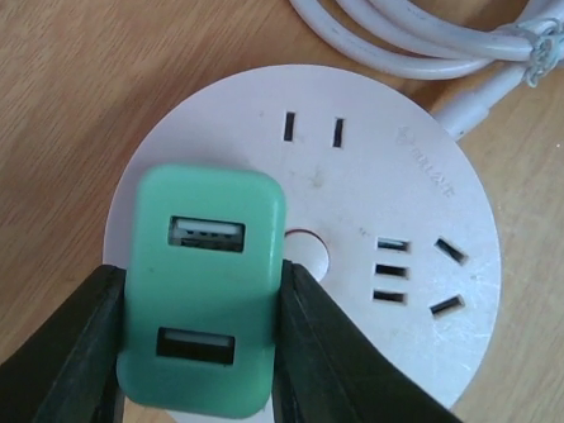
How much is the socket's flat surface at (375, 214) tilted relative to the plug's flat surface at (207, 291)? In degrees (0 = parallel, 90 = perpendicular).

2°

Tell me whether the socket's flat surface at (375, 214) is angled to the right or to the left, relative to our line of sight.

Right

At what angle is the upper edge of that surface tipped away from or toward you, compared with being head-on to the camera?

Toward by 3°

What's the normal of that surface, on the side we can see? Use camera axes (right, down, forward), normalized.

(0.14, 0.06, -0.99)

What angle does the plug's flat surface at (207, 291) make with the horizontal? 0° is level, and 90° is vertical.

2°

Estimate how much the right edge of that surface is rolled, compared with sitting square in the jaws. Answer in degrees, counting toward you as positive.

1

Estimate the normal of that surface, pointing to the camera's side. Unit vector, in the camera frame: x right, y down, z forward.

(0.13, 0.03, -0.99)

